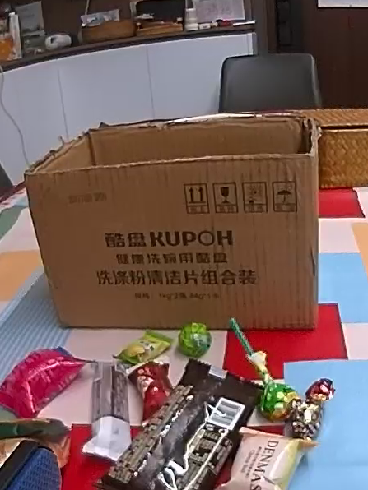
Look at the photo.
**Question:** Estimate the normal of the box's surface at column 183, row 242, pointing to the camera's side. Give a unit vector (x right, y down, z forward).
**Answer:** x=-0.22, y=0.45, z=-0.86

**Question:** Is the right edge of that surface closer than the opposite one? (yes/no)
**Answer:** yes

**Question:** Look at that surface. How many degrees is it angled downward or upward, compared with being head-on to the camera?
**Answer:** down by 28 deg

